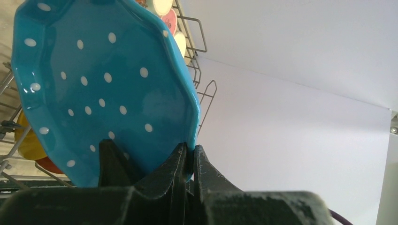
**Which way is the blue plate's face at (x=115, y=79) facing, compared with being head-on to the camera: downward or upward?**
Down.

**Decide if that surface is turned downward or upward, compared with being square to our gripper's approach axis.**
Up.

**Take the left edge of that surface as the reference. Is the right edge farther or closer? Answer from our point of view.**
Closer.

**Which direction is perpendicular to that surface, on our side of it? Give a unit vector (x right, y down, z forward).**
(-0.44, 0.29, -0.85)

